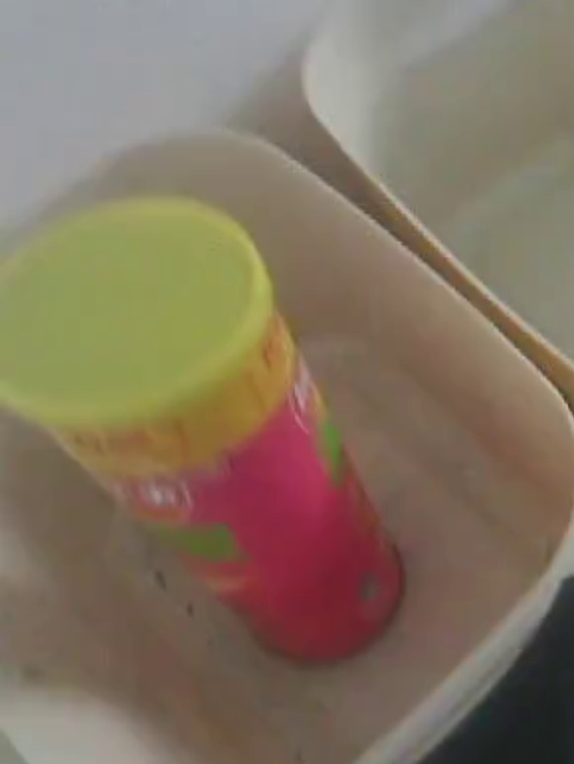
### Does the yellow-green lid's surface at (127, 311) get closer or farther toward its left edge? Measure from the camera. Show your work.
Normal (right, down, forward): x=-0.33, y=-0.44, z=-0.84
Result: Farther.

